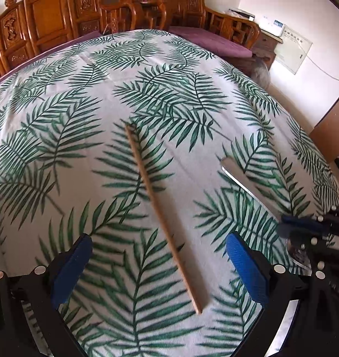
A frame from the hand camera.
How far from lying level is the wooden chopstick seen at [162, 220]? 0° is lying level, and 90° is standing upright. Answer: 0°.
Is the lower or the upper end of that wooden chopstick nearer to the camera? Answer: Lower.
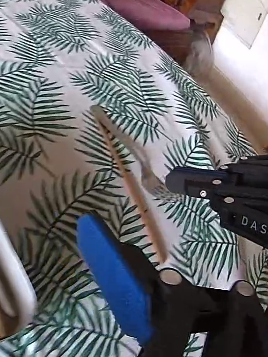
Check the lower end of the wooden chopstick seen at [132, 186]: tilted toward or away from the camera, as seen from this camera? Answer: Toward.
